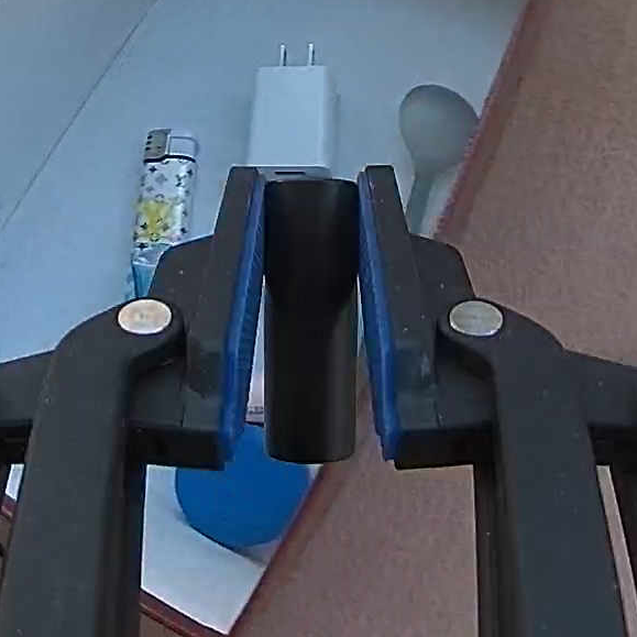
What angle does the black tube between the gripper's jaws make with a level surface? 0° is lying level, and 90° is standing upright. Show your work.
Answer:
Ends: upper (317,177); lower (310,465)
Axis, lower to upper (right, down, forward): (0.02, -0.99, -0.14)
Up: (-0.10, -0.17, -0.98)
Result: 17°
